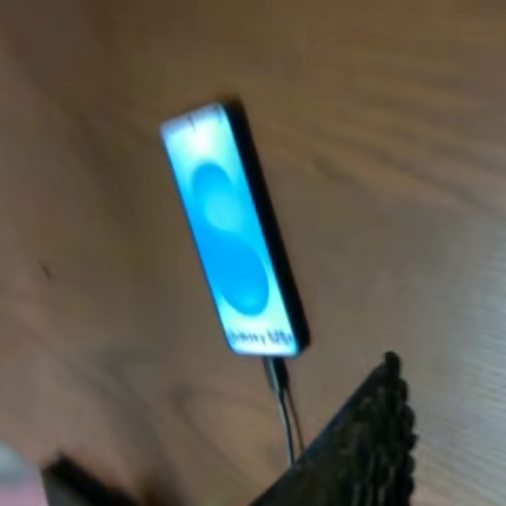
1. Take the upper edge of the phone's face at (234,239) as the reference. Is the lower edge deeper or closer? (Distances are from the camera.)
Deeper
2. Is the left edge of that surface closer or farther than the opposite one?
Farther
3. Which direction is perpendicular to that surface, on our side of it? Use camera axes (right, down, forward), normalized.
(-0.75, 0.30, -0.59)
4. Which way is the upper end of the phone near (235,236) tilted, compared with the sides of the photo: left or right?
Left
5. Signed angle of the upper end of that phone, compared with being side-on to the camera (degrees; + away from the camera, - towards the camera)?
-5
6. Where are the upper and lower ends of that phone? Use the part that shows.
(197,106) and (274,363)
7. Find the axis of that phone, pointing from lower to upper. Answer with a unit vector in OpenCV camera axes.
(-0.28, -0.95, -0.12)
